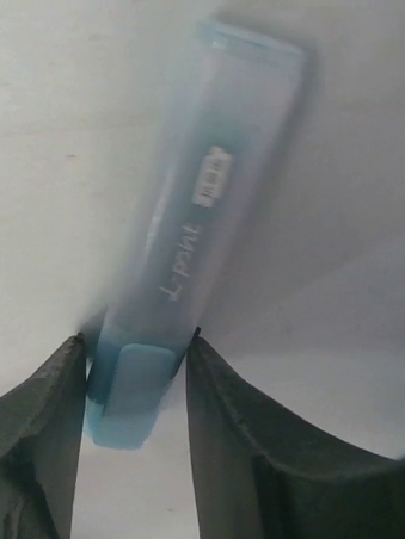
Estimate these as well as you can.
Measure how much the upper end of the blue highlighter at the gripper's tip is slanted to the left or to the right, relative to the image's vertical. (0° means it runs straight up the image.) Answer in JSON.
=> {"direction": "right", "degrees": 22}
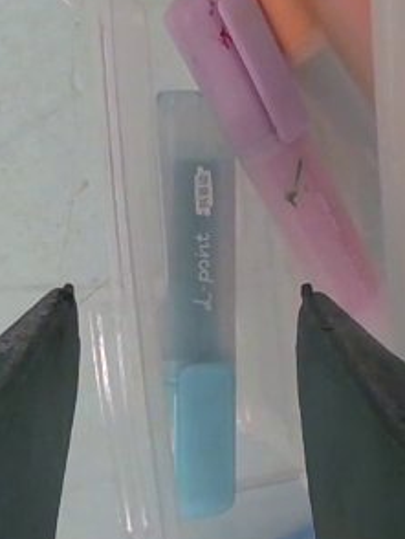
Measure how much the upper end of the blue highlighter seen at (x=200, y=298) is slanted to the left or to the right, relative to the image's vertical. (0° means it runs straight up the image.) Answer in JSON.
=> {"direction": "left", "degrees": 2}
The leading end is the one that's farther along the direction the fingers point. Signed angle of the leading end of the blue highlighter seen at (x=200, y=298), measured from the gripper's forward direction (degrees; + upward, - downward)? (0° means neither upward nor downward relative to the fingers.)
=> 42
